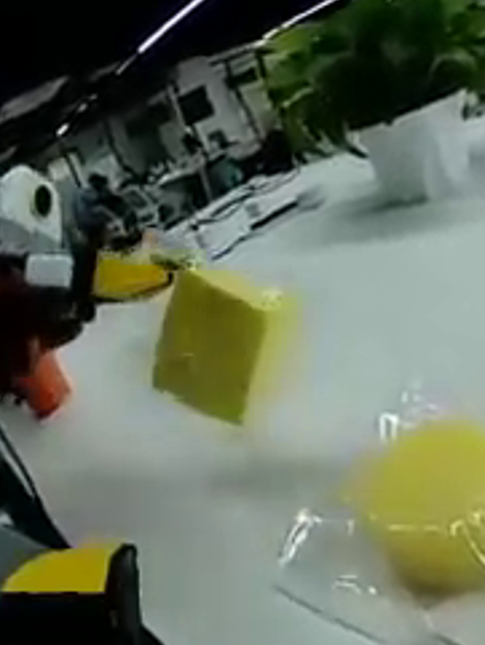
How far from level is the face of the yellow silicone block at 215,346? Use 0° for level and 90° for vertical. 67 deg
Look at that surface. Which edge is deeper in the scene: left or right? Left
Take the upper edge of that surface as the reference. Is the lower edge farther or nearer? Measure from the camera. Farther
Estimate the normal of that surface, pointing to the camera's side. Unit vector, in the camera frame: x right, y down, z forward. x=-0.51, y=0.13, z=-0.85
